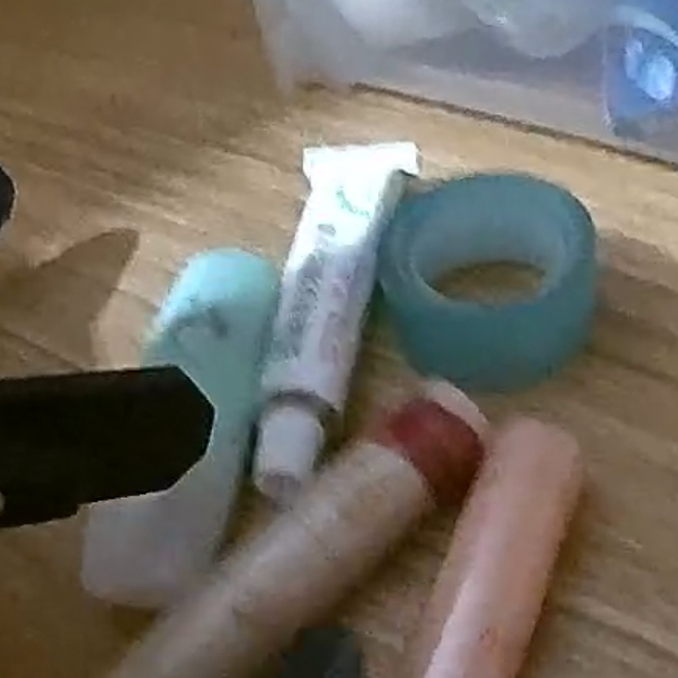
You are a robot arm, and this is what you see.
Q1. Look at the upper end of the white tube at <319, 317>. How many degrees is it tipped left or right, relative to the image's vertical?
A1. Right by 13°

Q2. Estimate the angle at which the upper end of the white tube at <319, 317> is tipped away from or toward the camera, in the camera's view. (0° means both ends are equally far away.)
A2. Away by 45°

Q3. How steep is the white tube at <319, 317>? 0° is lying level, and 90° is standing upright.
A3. 1°

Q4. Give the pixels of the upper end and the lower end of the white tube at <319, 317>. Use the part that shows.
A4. <365, 132> and <280, 505>

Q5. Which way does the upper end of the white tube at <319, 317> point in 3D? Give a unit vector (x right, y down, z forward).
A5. [0.15, -0.73, 0.66]

